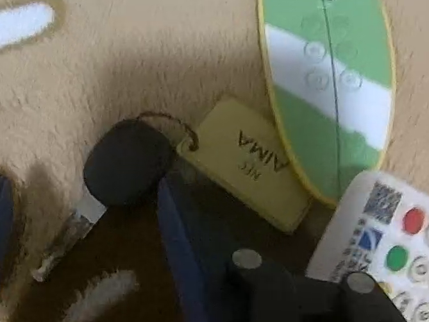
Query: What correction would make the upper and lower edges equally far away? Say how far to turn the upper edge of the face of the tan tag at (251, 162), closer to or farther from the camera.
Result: Turn it 14 degrees closer to the camera
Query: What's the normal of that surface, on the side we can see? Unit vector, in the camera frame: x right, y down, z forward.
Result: x=-0.01, y=-0.25, z=-0.97
